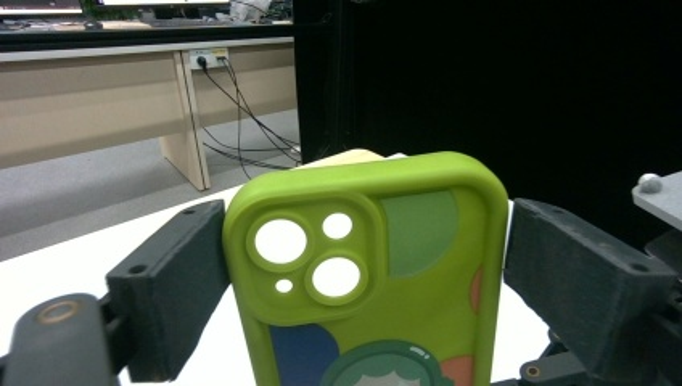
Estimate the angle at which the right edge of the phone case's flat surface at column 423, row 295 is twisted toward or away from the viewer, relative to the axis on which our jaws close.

away from the viewer by 4°

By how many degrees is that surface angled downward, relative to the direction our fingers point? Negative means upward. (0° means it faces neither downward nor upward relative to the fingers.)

-2

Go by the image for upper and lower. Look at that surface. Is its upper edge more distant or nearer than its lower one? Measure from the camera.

nearer

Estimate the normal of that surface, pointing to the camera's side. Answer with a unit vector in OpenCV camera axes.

[0.07, 0.27, -0.96]

